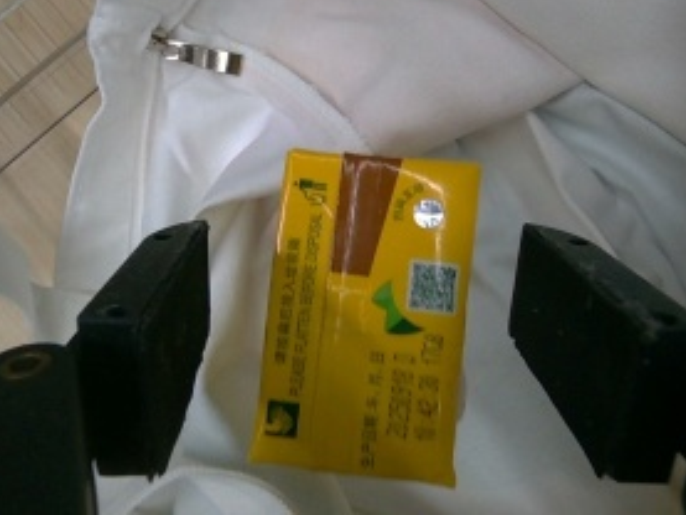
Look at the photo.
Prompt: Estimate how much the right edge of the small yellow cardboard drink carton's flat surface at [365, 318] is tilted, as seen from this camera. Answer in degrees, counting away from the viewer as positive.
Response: 2

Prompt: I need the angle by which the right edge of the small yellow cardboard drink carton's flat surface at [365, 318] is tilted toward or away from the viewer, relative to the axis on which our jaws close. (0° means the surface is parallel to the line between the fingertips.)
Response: toward the viewer by 4°

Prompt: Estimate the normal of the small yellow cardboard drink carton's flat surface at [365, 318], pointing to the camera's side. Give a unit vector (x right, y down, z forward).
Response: (-0.01, -0.06, -1.00)

